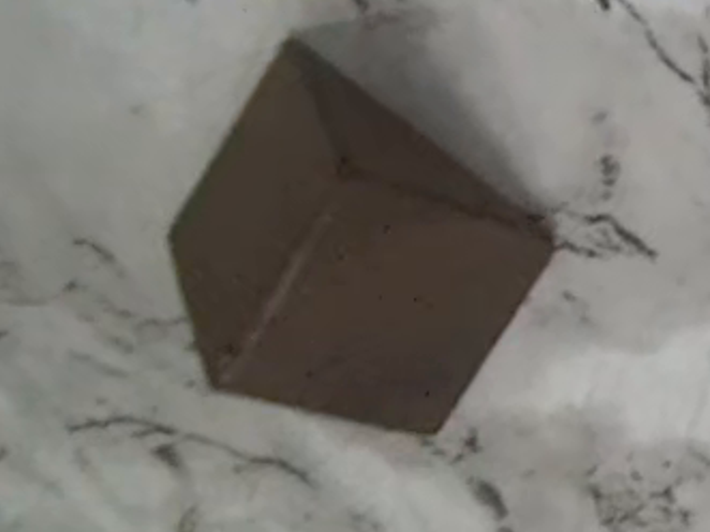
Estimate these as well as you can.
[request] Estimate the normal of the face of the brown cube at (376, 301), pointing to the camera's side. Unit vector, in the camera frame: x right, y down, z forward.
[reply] (0.25, 0.60, -0.76)
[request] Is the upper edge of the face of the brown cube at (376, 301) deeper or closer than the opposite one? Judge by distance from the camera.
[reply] Closer.
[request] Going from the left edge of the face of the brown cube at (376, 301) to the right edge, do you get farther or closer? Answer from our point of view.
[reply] Farther.
